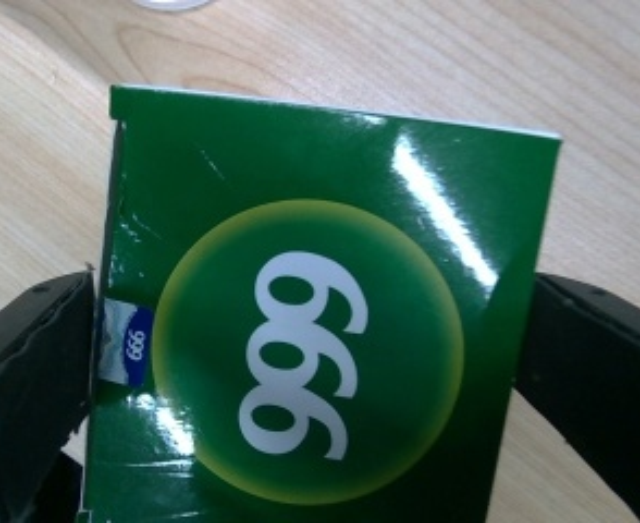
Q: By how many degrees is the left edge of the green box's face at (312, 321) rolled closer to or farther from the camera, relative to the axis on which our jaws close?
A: Farther by 5°
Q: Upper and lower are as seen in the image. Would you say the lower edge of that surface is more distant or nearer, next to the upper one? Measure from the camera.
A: More distant
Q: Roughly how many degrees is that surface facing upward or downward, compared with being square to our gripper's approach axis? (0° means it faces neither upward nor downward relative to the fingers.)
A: Up by 12°
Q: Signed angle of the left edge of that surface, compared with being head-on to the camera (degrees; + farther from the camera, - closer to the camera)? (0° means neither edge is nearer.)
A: -1
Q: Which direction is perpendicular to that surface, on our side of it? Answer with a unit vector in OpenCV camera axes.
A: x=0.04, y=0.11, z=-0.99
